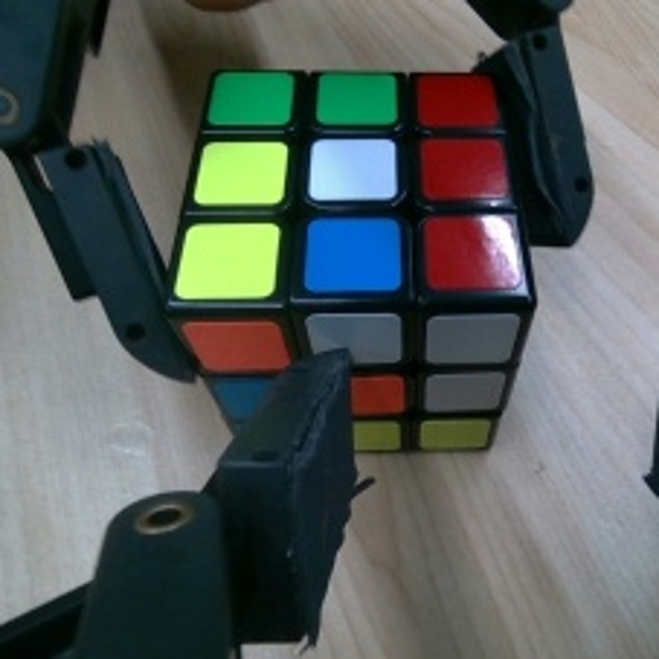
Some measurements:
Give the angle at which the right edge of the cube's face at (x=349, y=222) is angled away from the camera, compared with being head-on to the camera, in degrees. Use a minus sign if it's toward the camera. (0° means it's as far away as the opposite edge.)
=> -5
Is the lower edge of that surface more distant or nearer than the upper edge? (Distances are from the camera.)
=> Nearer.
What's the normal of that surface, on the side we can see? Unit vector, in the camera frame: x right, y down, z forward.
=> x=-0.11, y=-0.52, z=-0.85
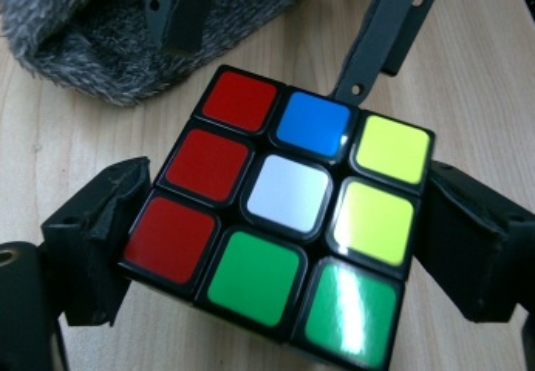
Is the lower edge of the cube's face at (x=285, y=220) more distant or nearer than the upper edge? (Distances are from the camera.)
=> Nearer.
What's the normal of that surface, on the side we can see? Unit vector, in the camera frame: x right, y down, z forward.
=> x=0.03, y=-0.38, z=-0.92
